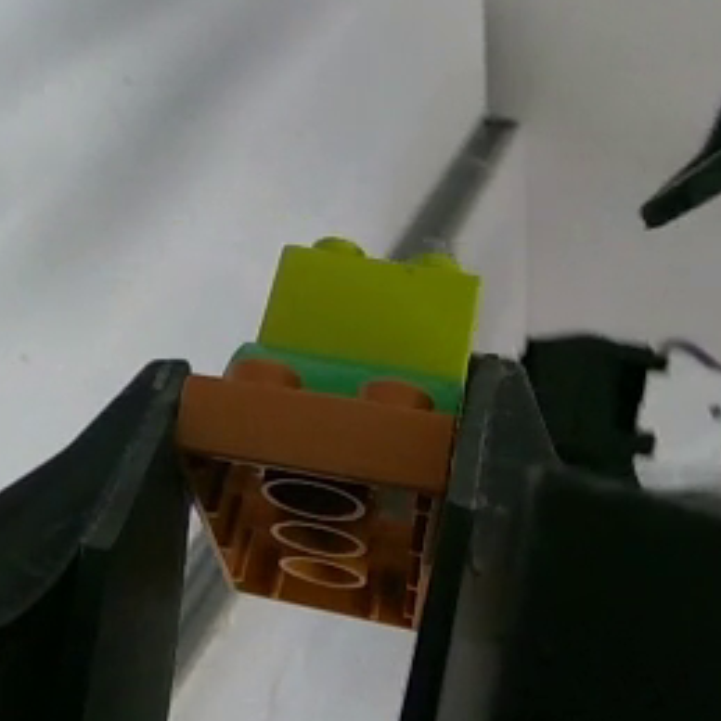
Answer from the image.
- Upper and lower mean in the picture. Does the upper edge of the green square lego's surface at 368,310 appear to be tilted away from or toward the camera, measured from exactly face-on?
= away
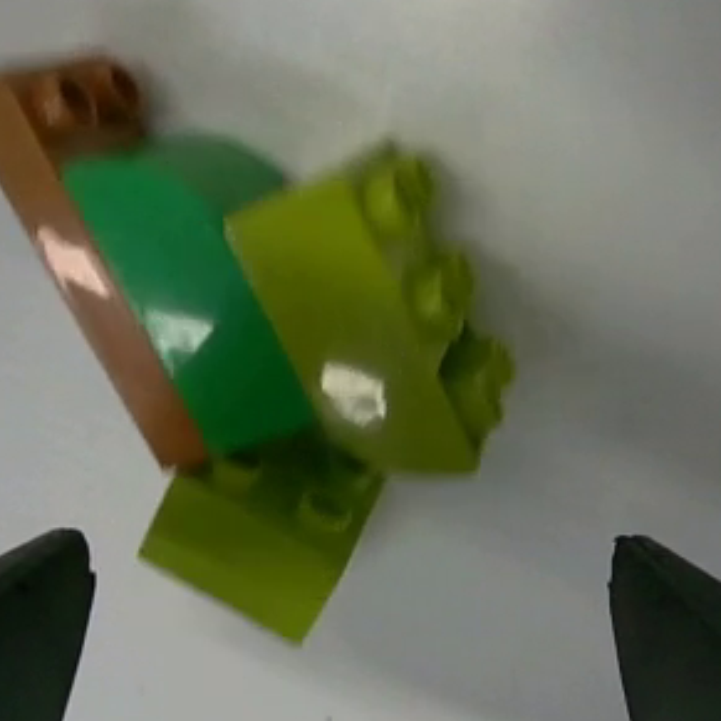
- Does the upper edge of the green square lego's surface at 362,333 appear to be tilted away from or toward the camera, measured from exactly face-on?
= toward
